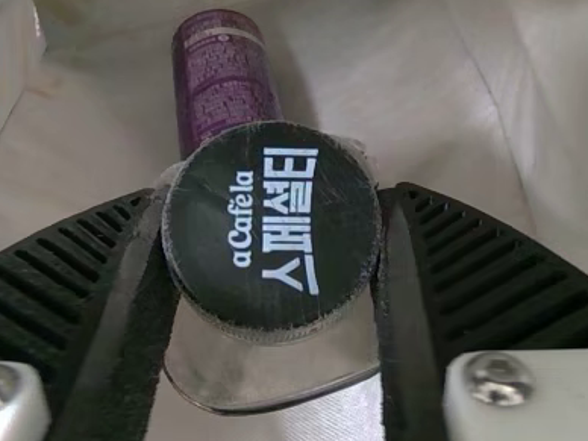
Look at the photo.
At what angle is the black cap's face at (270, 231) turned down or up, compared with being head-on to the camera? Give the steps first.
Normal (right, down, forward): x=0.00, y=-0.05, z=-1.00
Result: 2 degrees up

